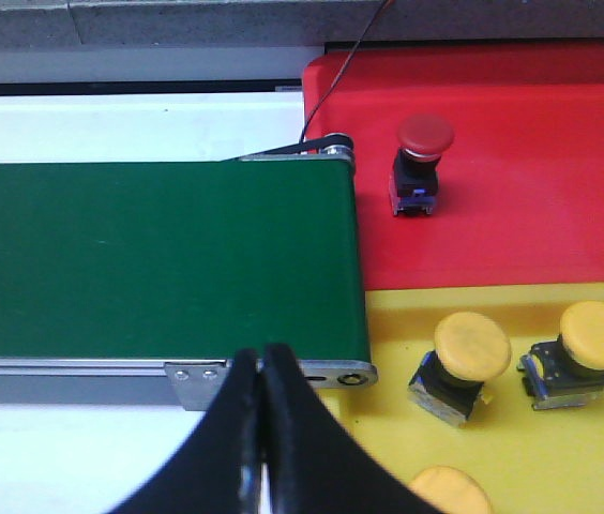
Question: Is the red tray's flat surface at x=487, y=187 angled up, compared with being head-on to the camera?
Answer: Yes.

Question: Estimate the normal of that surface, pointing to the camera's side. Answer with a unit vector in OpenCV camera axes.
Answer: x=0.00, y=-0.58, z=-0.82

